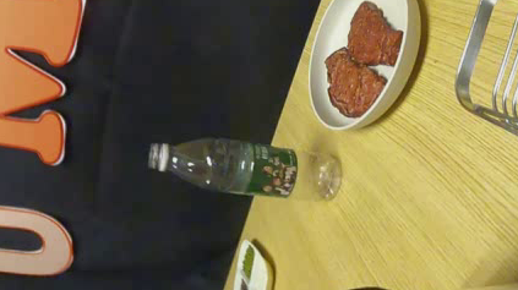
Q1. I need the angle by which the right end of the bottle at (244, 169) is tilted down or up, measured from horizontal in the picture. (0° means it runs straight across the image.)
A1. Down by 8 deg

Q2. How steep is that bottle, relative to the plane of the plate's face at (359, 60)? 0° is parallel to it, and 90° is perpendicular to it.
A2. 81 deg

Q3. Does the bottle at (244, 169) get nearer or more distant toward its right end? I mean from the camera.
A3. More distant

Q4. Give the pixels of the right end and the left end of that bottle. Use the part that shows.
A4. (340, 182) and (148, 155)

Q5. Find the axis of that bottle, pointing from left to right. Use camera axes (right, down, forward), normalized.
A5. (0.97, 0.17, 0.18)

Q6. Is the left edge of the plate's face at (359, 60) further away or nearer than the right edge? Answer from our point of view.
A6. Further away

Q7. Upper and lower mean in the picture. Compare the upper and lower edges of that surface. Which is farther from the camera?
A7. Upper

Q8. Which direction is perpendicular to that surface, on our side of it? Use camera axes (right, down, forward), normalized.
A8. (-0.93, -0.15, -0.34)

